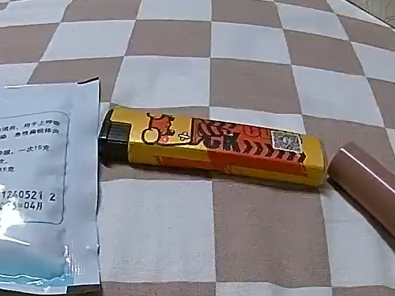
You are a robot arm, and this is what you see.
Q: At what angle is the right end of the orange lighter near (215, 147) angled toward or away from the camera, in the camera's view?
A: away by 3 degrees
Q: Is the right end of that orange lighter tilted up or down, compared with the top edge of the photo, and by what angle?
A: down by 9 degrees
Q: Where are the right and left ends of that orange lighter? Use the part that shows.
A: (328, 167) and (100, 132)
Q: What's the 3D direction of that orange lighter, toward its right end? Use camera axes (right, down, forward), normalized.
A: x=0.99, y=0.14, z=0.01
